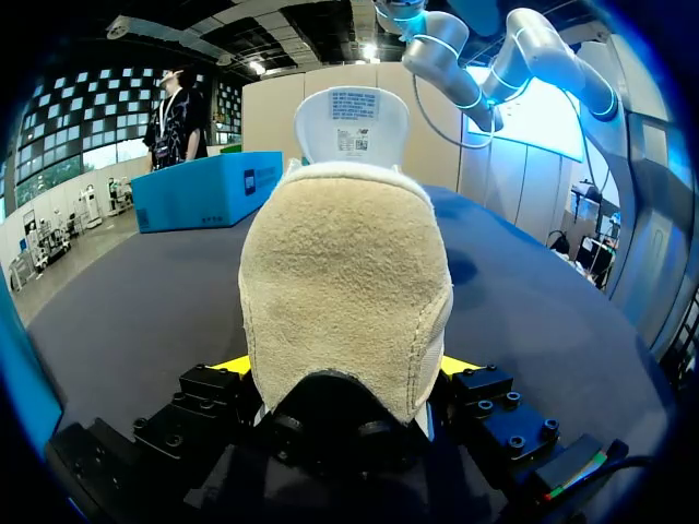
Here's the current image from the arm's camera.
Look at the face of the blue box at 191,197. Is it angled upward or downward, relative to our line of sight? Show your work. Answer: Normal (right, down, forward): (-0.01, 0.47, -0.88)
Result: downward
